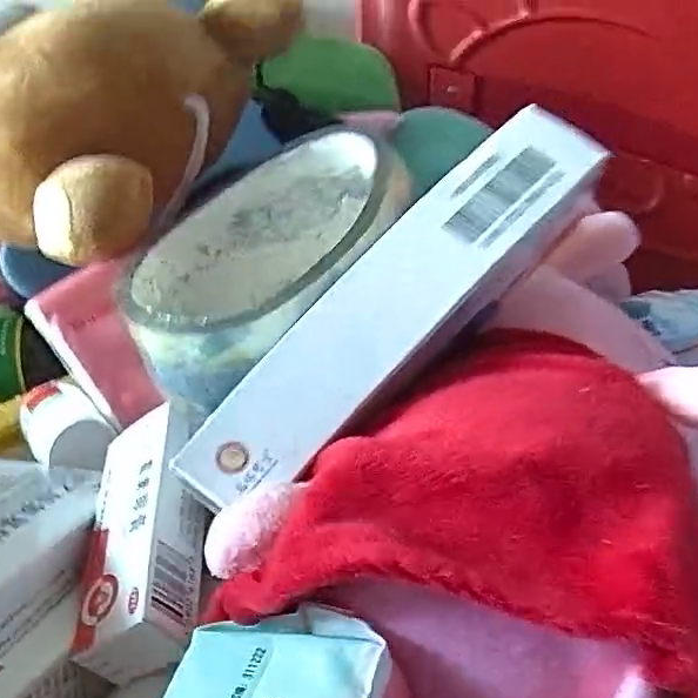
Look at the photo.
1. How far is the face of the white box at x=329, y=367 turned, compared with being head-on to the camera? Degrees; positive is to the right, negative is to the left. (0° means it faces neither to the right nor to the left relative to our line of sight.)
-6
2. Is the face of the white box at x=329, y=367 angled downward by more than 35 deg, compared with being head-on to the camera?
No
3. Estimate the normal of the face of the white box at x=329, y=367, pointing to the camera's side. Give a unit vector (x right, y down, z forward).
[-0.07, -0.40, -0.91]
